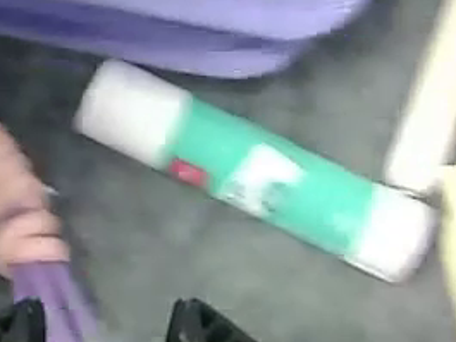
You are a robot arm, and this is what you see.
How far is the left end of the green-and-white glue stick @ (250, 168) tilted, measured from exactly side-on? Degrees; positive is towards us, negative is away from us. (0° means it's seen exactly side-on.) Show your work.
Ends: left (87, 89); right (425, 252)
Axis, right to left (right, down, forward): [-0.90, -0.44, -0.02]
Result: 3
